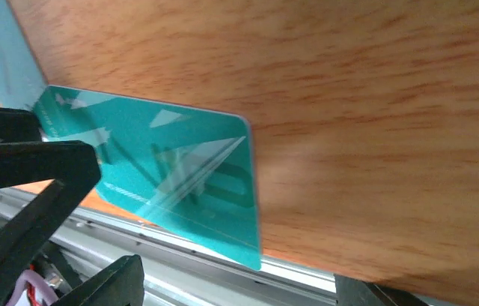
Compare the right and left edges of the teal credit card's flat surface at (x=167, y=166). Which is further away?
the left edge

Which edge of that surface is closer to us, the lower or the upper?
the upper edge

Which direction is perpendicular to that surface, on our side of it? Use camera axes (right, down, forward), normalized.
x=-0.52, y=0.48, z=-0.71

